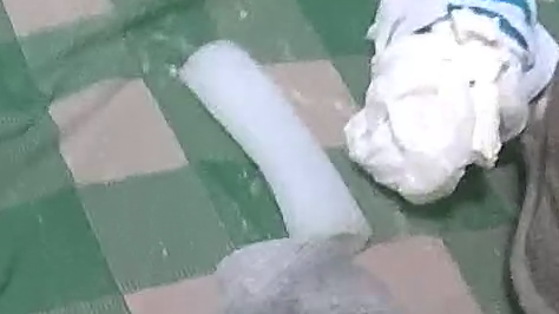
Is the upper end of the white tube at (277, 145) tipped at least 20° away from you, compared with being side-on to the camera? yep
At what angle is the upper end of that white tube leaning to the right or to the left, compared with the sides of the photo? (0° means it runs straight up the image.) 35° to the left
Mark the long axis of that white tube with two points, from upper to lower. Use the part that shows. (202, 45) and (347, 250)
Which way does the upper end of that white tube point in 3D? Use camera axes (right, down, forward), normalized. (-0.47, -0.73, 0.49)
